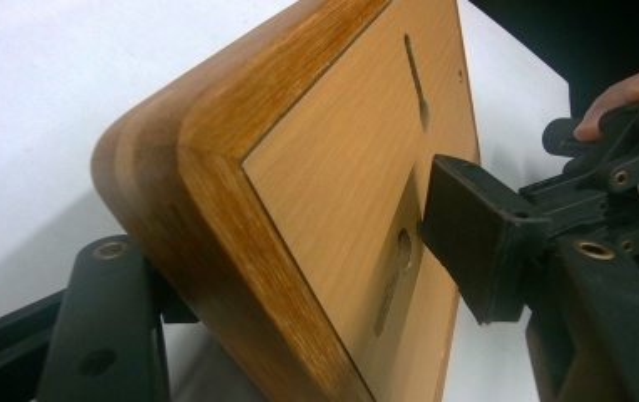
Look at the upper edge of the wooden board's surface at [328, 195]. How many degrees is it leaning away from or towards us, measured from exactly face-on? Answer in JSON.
{"direction": "away", "degrees": 5}
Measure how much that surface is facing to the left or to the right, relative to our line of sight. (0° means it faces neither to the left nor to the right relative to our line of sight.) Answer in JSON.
{"direction": "right", "degrees": 56}
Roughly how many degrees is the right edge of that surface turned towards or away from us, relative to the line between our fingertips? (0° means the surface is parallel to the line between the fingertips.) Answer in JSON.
{"direction": "away", "degrees": 53}
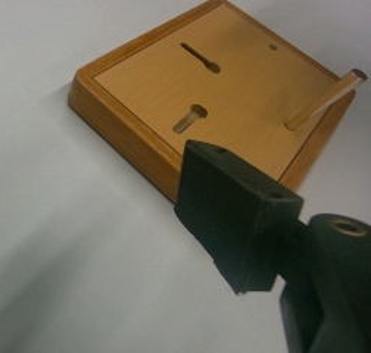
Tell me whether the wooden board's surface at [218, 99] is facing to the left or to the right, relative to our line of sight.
Right.
